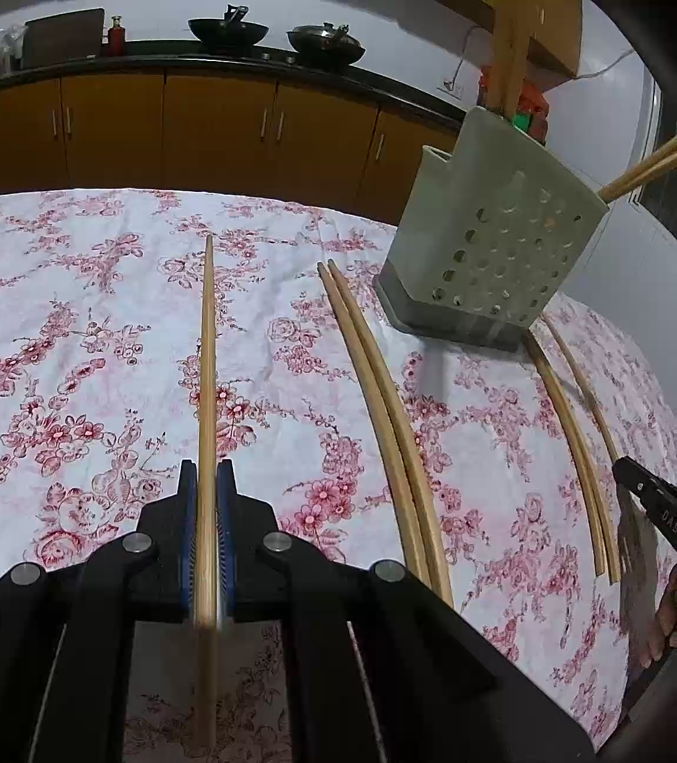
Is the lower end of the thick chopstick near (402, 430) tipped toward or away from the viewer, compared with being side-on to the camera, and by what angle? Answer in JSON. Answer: {"direction": "toward", "degrees": 33}
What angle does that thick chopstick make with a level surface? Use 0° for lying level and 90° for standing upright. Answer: 1 deg
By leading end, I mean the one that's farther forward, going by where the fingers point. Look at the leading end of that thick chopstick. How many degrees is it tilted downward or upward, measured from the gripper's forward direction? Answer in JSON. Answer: {"direction": "up", "degrees": 35}
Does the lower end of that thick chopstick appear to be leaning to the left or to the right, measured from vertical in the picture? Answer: right
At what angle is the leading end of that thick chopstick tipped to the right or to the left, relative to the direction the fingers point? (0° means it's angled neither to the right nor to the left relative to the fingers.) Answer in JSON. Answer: {"direction": "left", "degrees": 1}
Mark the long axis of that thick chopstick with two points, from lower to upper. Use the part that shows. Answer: (445, 607) and (328, 260)
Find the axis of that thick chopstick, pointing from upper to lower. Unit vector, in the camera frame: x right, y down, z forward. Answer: (0.24, 0.77, -0.59)
